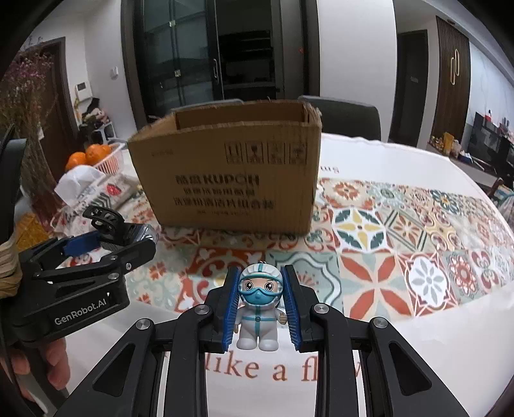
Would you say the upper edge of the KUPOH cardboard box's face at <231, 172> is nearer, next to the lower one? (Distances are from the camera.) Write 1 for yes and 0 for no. 1
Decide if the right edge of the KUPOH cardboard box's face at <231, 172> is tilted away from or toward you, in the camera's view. toward me
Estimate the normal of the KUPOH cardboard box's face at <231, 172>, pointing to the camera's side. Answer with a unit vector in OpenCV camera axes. x=-0.15, y=0.65, z=-0.75
